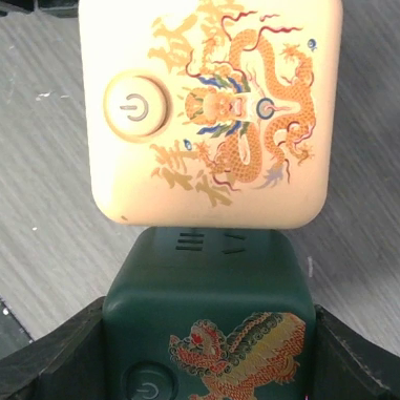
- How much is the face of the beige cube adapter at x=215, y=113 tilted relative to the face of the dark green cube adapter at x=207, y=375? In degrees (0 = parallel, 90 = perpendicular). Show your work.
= Normal (right, down, forward): [-0.06, 0.22, -0.97]
Other normal: [-0.08, 0.23, -0.97]
Result: 1°
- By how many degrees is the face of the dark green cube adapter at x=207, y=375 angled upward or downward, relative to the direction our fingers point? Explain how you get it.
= Normal (right, down, forward): [-0.08, 0.23, -0.97]
Fingers: [0.03, -0.68, 0.73]
Result: Up by 29°
